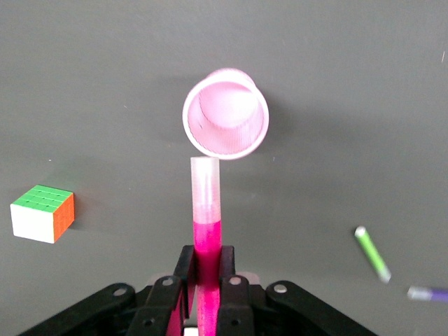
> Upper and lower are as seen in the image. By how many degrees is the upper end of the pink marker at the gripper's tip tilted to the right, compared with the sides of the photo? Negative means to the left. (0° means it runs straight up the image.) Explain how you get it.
Ends: upper [206, 157]; lower [209, 335]
Result: -1
